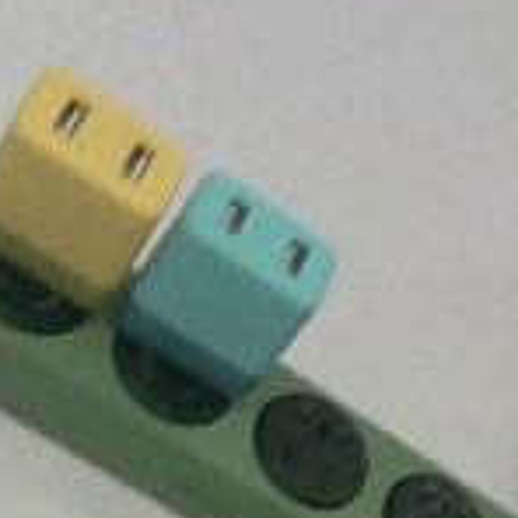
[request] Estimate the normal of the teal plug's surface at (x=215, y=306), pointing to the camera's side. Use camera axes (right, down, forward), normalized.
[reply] x=-0.29, y=0.58, z=-0.76
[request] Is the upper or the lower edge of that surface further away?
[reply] Lower.
